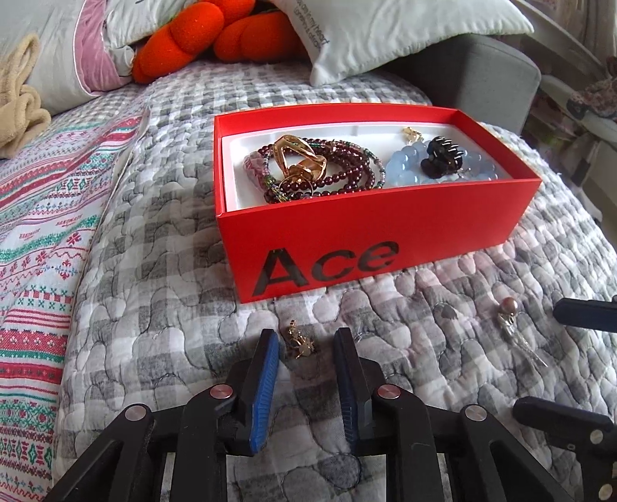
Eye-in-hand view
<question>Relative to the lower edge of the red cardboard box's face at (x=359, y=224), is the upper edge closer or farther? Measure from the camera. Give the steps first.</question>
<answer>Normal (right, down, forward): x=0.26, y=0.73, z=-0.63
Result: closer</answer>
